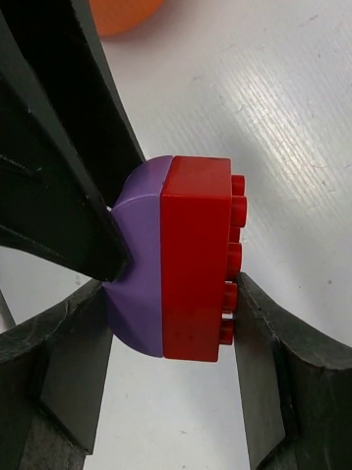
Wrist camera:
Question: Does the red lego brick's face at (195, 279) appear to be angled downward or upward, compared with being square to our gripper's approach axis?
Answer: up

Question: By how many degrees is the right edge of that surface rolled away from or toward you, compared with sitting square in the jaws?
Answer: toward by 3 degrees

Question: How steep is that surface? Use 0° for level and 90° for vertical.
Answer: 32 degrees

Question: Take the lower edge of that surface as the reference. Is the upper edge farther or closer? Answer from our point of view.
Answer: closer

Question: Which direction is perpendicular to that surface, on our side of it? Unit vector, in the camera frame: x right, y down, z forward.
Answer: [-0.09, 0.49, -0.87]

